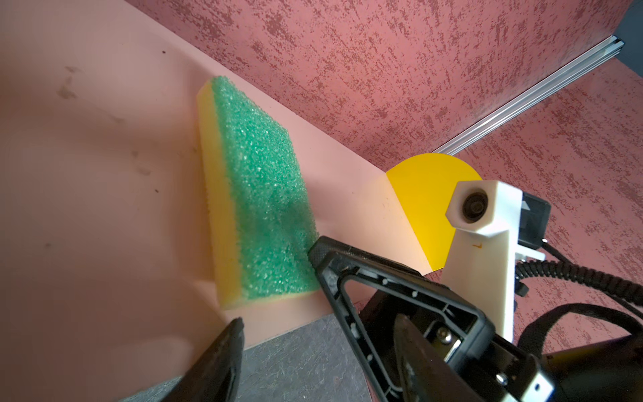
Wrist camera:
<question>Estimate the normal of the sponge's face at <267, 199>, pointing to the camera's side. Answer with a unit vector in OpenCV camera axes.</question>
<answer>[0.81, -0.40, -0.42]</answer>
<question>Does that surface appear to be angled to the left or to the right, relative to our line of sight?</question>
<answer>Right.</answer>
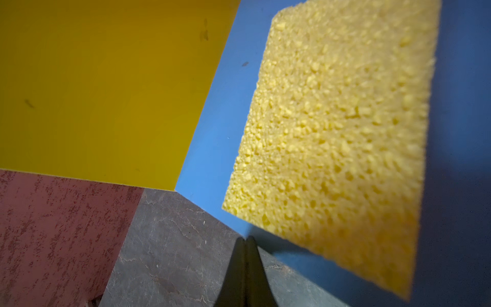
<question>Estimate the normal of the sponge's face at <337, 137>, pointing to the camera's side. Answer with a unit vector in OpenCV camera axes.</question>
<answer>[-0.56, -0.25, -0.79]</answer>
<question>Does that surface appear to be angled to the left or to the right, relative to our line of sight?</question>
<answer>Left.</answer>
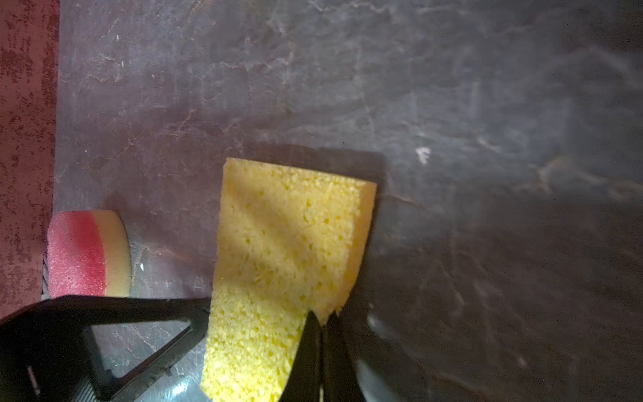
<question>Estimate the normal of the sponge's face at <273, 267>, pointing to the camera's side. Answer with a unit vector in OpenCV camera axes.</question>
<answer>[-0.53, 0.02, -0.85]</answer>
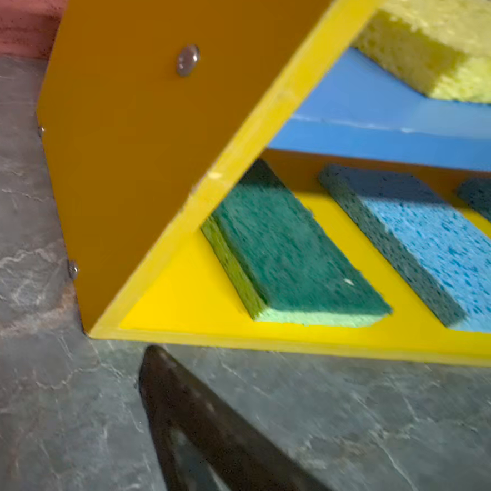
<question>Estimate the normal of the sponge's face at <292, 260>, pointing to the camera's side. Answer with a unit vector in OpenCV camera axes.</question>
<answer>[0.54, -0.60, -0.60]</answer>
